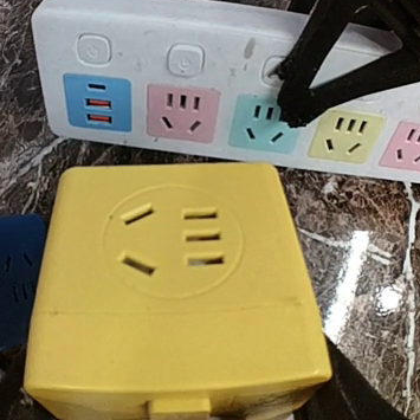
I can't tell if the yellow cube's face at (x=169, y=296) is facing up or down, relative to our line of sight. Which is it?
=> Up
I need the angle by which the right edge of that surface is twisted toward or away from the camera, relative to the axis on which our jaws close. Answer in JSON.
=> {"direction": "away", "degrees": 2}
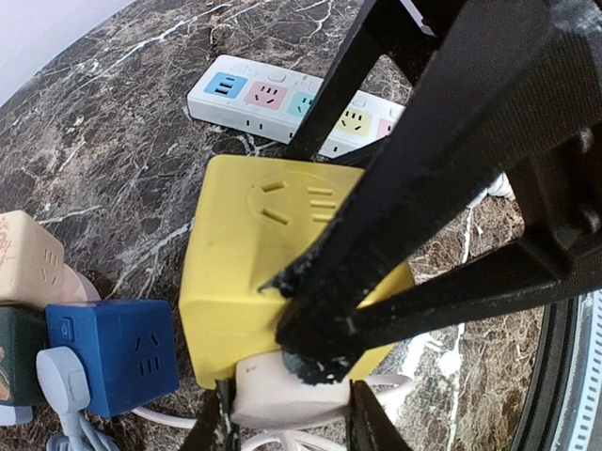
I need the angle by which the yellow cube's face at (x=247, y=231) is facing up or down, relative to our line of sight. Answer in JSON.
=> {"direction": "up", "degrees": 47}
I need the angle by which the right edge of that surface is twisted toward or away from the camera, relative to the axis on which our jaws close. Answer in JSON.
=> {"direction": "away", "degrees": 11}
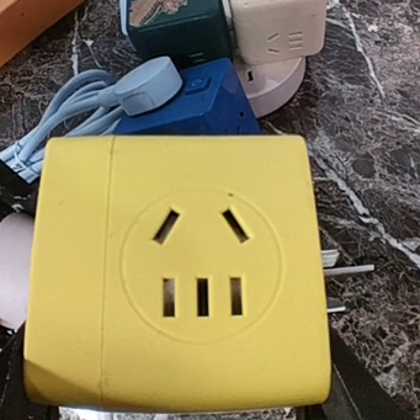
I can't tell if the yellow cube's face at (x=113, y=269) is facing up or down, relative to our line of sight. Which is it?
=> Up
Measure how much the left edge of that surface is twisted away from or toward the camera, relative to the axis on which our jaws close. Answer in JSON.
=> {"direction": "toward", "degrees": 1}
